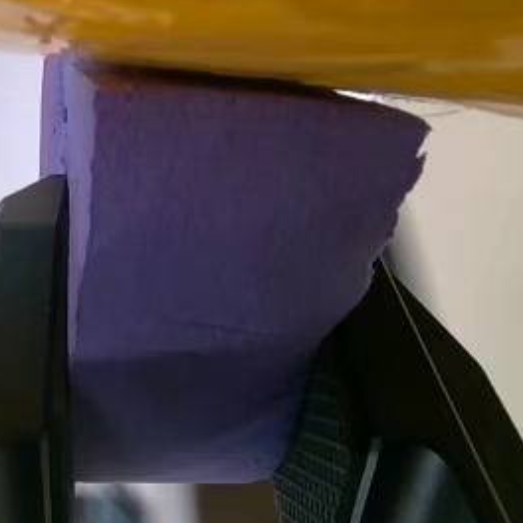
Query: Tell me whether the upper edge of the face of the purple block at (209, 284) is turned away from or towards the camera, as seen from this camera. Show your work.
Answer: Normal (right, down, forward): (0.25, 0.60, -0.76)
Result: towards
